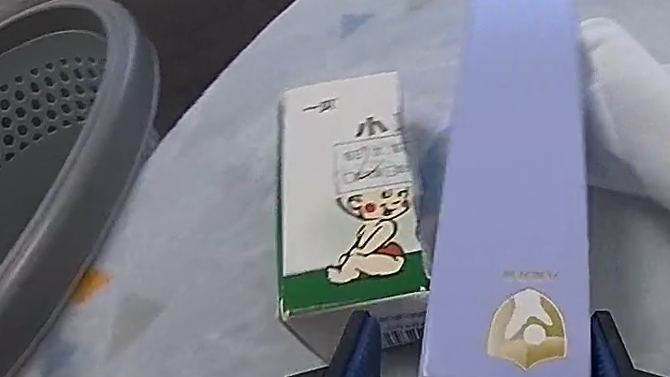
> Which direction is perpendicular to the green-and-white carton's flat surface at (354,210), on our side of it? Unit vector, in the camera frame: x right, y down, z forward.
x=-0.26, y=-0.60, z=-0.75
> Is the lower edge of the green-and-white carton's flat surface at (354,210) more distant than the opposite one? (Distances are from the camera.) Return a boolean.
false
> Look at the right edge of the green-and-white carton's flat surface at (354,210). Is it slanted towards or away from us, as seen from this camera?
towards
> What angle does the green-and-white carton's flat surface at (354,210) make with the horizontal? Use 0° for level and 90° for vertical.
1°
